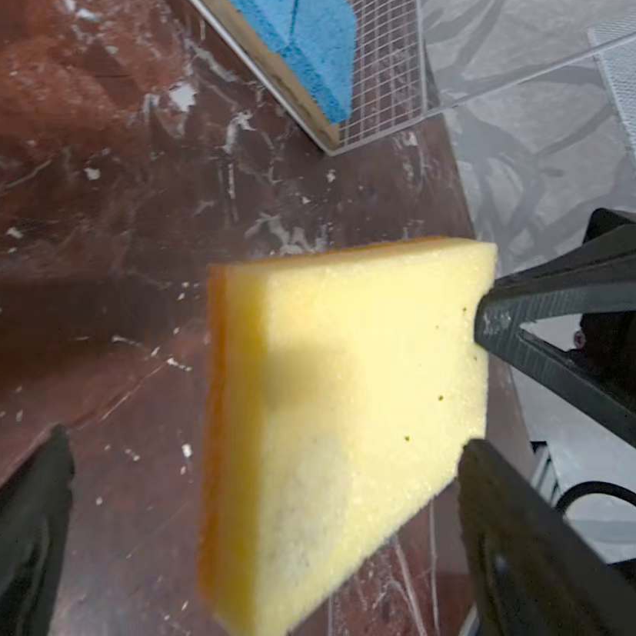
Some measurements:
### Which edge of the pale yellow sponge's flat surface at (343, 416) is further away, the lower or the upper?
Lower.

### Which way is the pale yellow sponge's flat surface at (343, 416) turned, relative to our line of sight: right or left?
Right.

